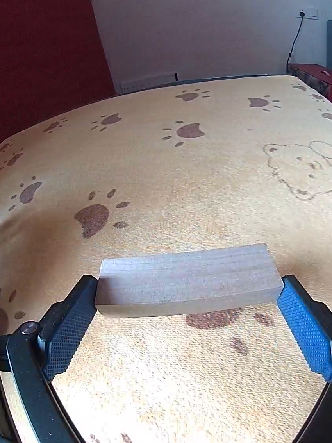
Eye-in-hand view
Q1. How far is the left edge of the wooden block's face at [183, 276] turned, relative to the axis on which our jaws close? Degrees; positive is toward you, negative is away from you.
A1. -4

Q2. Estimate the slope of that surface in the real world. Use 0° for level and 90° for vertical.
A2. 4°

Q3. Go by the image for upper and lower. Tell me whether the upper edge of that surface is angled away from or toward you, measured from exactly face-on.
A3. away

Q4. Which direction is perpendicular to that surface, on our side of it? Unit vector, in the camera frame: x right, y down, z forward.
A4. x=-0.14, y=-0.66, z=-0.74

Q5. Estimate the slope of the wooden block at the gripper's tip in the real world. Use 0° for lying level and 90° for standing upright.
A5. 4°

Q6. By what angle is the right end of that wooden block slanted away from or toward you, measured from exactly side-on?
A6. 2° toward

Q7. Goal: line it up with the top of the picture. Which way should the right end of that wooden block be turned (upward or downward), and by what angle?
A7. turn it 5° down

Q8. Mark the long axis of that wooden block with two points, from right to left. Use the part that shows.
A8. [281, 272] and [94, 287]

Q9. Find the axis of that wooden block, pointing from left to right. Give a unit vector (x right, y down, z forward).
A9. x=0.99, y=-0.09, z=-0.10

